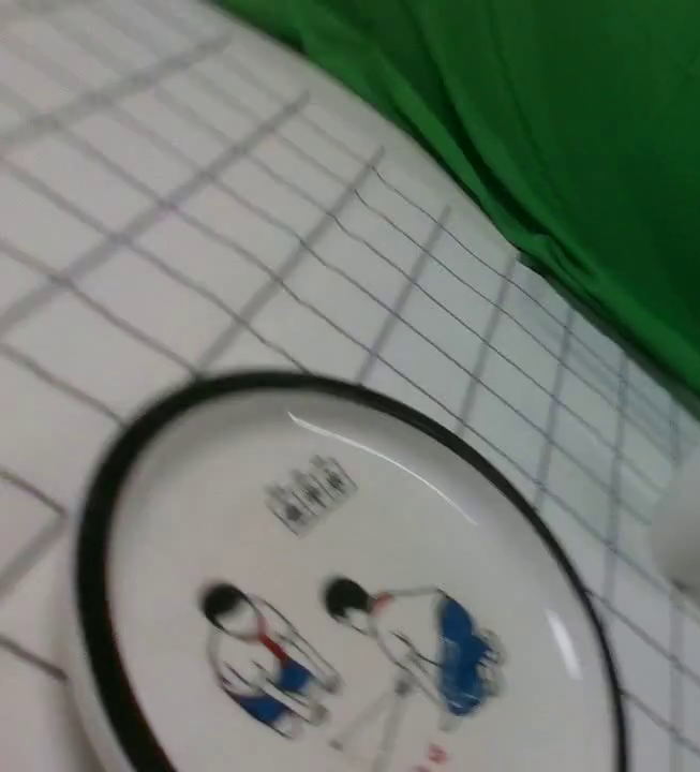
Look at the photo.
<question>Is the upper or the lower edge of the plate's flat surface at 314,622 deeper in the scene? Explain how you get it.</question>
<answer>Normal (right, down, forward): (0.61, -0.59, -0.53)
Result: upper</answer>
